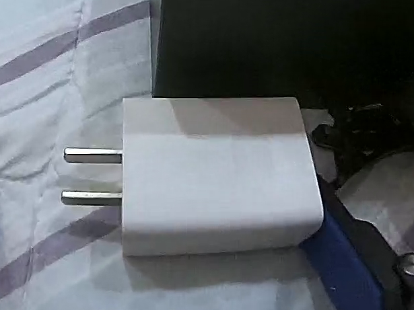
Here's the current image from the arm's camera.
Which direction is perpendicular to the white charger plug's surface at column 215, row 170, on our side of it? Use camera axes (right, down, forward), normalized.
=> x=0.16, y=-0.44, z=-0.88
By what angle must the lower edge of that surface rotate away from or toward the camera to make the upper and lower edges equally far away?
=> turn it 25° away from the camera
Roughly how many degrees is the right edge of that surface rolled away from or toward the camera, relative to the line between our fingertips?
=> 0°
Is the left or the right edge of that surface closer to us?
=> left
